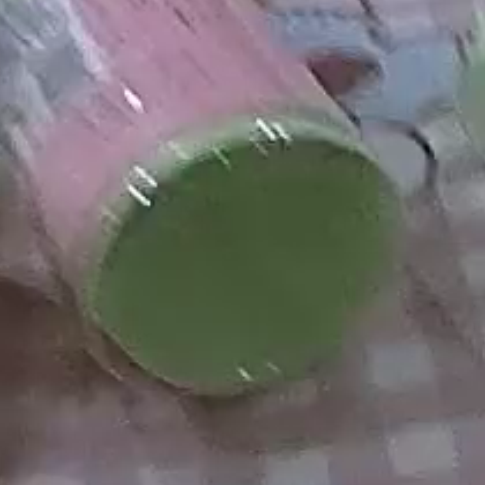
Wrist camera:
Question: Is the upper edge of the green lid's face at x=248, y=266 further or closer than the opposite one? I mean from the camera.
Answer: closer

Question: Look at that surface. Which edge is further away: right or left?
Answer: the right edge

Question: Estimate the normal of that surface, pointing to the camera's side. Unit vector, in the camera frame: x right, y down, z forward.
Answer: [0.36, 0.57, -0.74]

